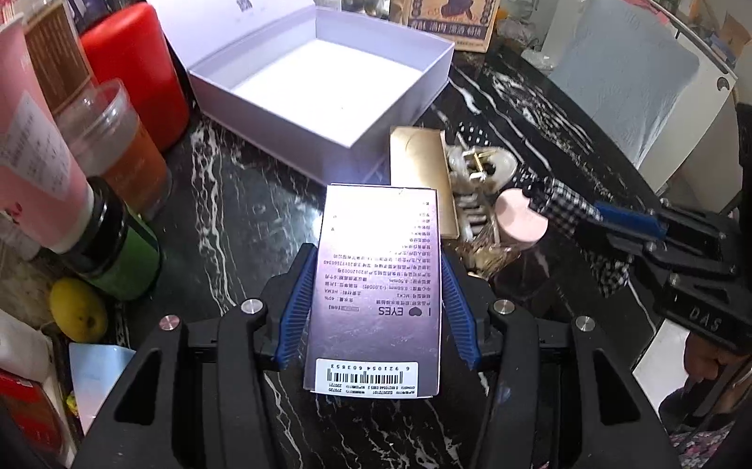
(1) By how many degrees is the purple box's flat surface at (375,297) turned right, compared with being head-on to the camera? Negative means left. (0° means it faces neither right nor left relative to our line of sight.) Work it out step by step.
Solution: Normal (right, down, forward): x=0.01, y=-0.35, z=-0.94
Result: 0
